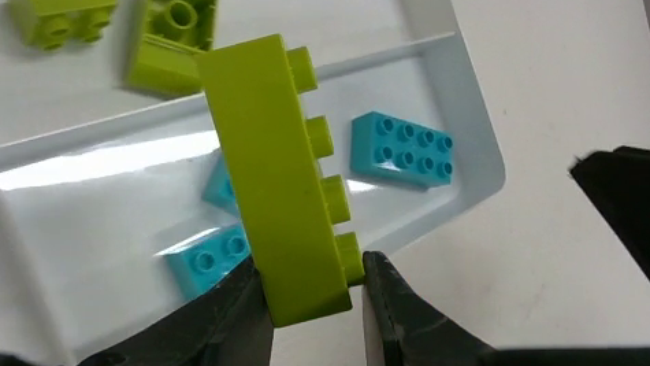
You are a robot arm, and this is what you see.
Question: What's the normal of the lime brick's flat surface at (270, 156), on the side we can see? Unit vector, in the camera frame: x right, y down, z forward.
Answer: (0.02, 0.22, -0.98)

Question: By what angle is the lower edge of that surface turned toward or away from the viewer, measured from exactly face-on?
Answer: 10° away

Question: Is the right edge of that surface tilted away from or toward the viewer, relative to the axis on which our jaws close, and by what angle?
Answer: 4° away

